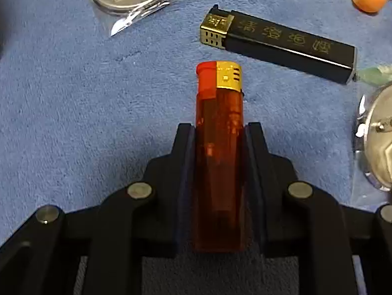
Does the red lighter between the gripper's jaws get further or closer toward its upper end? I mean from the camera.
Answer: Further
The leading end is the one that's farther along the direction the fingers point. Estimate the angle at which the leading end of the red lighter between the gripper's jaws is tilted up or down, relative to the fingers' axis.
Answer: 42° up
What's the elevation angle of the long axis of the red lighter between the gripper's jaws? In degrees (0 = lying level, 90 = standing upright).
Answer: 4°
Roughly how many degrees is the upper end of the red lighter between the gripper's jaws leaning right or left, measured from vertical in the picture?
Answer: 1° right
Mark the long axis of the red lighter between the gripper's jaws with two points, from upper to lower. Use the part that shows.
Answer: 221,61 and 217,251
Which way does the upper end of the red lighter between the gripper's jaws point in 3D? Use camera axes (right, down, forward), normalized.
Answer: x=0.05, y=-0.97, z=0.25
